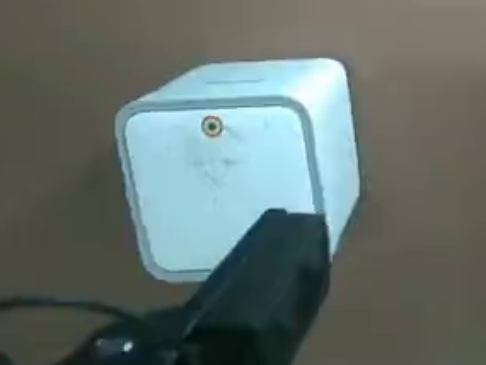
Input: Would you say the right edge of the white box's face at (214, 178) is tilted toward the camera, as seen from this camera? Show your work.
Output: Normal (right, down, forward): [-0.37, 0.45, -0.81]
Result: Yes
